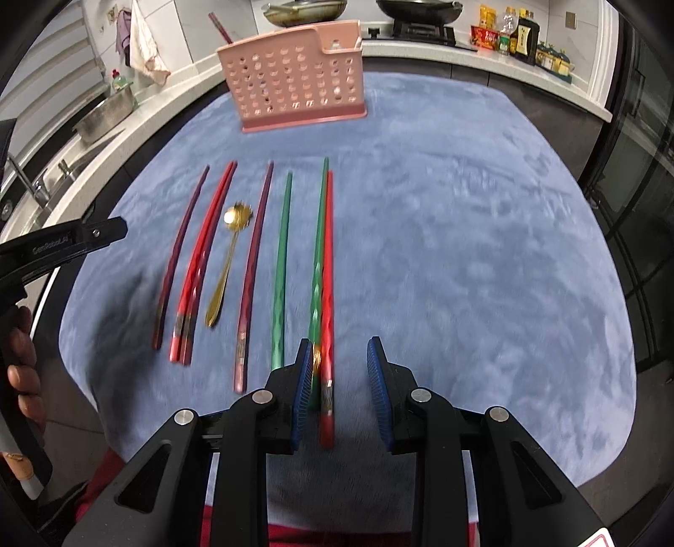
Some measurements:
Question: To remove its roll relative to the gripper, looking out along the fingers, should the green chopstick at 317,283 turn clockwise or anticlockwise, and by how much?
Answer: 0°

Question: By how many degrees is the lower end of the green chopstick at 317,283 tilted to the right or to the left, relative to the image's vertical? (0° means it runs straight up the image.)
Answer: Left by 3°

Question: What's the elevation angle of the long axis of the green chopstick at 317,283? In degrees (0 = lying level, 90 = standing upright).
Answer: 1°

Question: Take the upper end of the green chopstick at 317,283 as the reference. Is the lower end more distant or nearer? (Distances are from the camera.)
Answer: Nearer

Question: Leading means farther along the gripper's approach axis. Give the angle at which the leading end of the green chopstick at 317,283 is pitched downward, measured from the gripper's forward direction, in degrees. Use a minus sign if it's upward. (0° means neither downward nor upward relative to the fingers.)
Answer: -46

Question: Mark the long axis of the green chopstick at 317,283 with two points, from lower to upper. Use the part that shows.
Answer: 313,410 and 325,157

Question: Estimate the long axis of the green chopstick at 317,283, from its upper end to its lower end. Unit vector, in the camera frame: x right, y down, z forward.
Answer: [-0.01, 0.86, -0.51]

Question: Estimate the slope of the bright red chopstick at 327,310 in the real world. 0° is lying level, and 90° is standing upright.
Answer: 1°

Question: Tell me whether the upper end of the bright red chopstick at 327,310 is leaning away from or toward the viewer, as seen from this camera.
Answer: Away

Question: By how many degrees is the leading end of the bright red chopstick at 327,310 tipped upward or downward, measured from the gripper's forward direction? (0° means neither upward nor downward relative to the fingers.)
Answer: Up by 45°

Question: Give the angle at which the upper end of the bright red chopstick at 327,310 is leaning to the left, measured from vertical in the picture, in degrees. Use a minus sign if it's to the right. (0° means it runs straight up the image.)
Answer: -1

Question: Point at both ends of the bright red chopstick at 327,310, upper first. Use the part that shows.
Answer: 330,170 and 327,449

